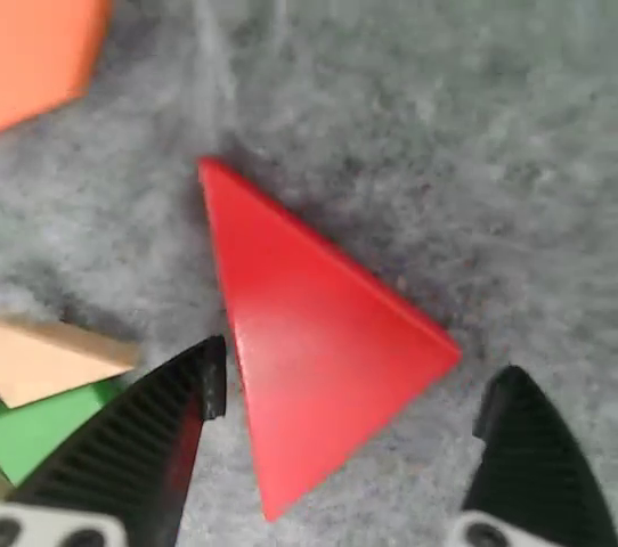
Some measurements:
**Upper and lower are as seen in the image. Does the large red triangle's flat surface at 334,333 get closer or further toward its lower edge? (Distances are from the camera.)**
Further.

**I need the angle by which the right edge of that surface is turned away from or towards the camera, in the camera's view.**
Away by 4°.

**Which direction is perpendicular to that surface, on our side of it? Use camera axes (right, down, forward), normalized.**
(0.02, 0.35, -0.94)

